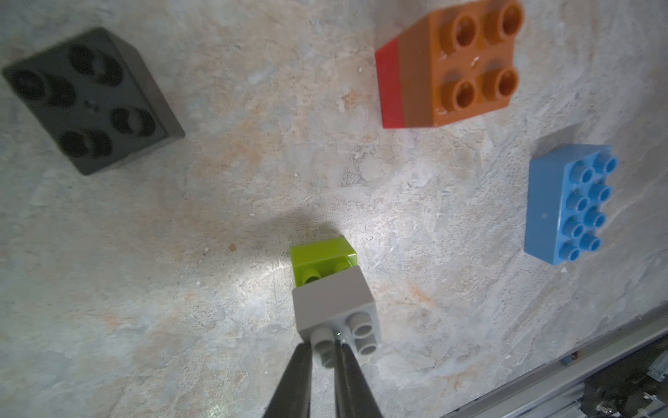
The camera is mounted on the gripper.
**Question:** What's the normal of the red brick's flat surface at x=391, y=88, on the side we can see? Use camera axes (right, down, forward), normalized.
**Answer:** (-0.93, 0.29, -0.22)

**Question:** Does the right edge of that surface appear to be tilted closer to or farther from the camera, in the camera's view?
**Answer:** closer

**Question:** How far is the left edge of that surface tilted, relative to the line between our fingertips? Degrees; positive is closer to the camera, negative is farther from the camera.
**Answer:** -70

